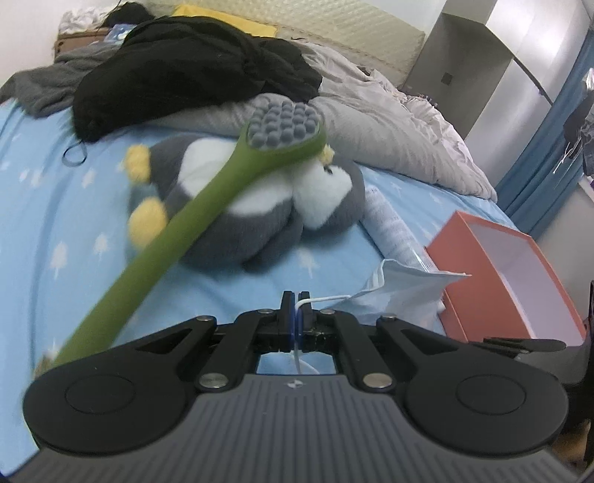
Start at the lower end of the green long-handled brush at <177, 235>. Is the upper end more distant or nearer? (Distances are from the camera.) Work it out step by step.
Ends: upper <312, 107>; lower <66, 377>
Axis, lower to upper (right, down, forward): x=0.51, y=-0.71, z=0.48
Result: more distant
